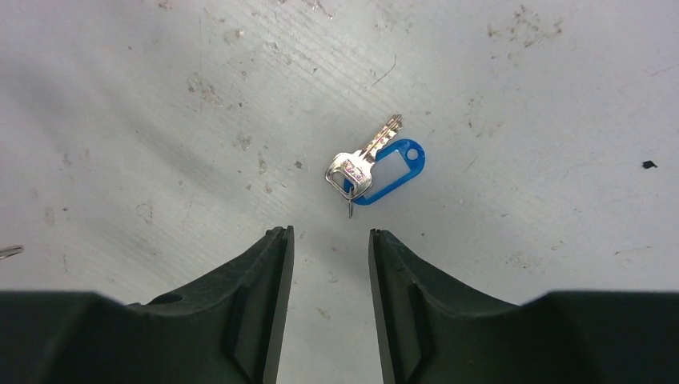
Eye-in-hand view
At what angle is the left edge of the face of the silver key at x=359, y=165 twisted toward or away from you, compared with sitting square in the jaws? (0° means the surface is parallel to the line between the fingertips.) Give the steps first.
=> Normal (right, down, forward): (-0.03, 0.19, -0.98)
Line between the fingertips: (1.00, 0.00, 0.01)
Result: Away by 3 deg
